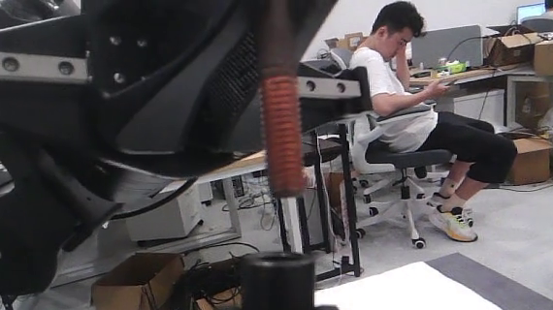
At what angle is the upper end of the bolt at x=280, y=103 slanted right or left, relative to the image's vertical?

4° left.

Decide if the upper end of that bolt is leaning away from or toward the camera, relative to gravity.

Away from the camera.

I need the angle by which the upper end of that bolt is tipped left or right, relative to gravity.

5° right.

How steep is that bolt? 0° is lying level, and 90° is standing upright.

73°.

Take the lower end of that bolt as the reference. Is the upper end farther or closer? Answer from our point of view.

Farther.

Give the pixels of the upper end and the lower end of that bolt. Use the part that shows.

x=274, y=0 and x=286, y=196

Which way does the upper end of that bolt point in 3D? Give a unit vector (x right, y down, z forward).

(-0.06, -0.99, 0.09)

